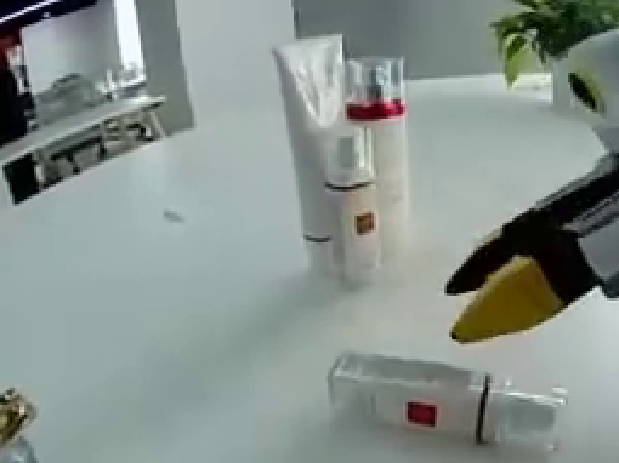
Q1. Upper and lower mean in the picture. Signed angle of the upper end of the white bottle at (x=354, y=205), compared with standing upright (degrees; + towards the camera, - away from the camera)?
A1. -4

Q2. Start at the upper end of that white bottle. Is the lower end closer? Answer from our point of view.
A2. No.

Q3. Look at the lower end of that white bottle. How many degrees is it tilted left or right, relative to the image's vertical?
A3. Right by 6°.

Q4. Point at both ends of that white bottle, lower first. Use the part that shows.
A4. (x=362, y=284) and (x=345, y=127)

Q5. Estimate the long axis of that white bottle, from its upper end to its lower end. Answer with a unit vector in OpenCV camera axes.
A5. (0.15, 0.93, 0.32)

